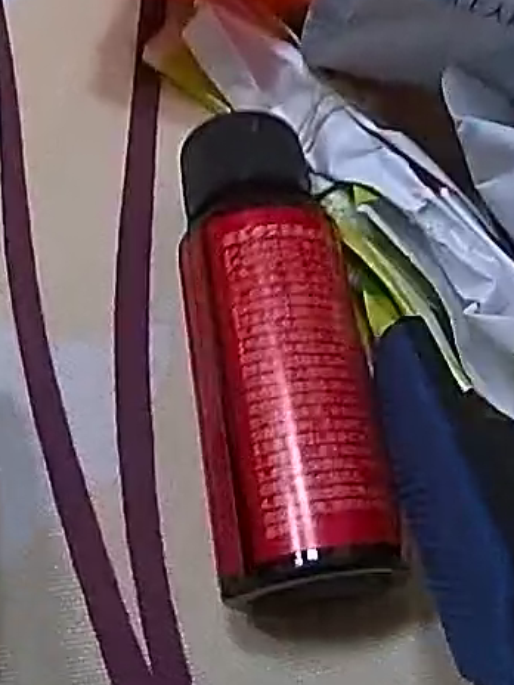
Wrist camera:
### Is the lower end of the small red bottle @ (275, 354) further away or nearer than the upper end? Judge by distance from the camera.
nearer

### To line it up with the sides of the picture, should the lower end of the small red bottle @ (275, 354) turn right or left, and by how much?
turn it 11° left

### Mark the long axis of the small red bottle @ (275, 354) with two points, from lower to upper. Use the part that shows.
(318, 593) and (229, 114)

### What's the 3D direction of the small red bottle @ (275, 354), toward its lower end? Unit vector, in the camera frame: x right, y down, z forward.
[0.16, 0.89, -0.43]

